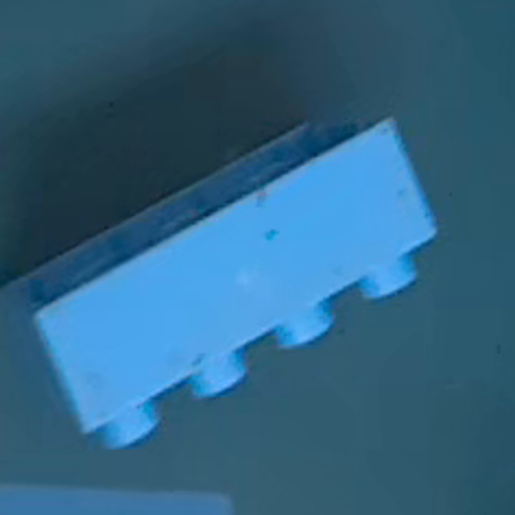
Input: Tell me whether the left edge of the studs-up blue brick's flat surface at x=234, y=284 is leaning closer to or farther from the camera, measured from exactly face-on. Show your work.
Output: Normal (right, down, forward): x=0.36, y=0.08, z=-0.93
Result: closer
